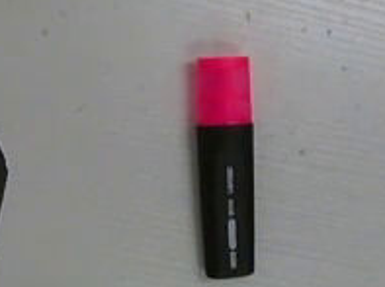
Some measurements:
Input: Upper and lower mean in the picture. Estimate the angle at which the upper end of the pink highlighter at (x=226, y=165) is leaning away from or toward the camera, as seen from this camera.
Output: 6 degrees toward
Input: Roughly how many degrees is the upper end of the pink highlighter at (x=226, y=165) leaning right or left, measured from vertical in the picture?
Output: 3 degrees left
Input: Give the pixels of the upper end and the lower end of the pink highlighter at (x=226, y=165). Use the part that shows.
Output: (x=221, y=57) and (x=231, y=277)
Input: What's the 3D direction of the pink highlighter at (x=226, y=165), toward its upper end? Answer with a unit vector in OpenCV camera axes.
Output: [-0.05, -1.00, -0.07]
